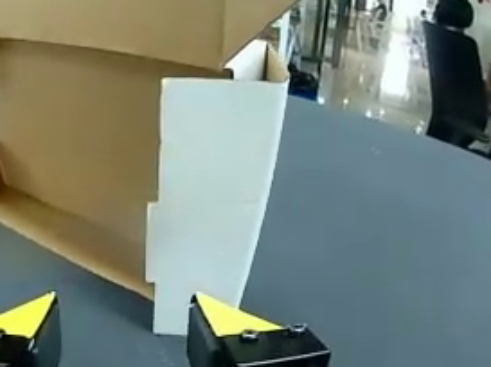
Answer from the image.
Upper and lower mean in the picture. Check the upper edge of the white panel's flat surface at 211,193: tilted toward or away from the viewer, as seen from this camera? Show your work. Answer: Normal (right, down, forward): [0.08, 0.53, -0.85]
Result: toward the viewer
